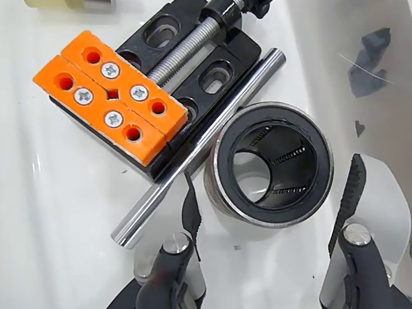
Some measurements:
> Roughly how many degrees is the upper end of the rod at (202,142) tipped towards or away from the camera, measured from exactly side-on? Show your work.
Ends: upper (281,51); lower (114,242)
Axis, lower to upper (right, down, forward): (0.64, -0.77, 0.07)
Result: Away from the camera by 7°.
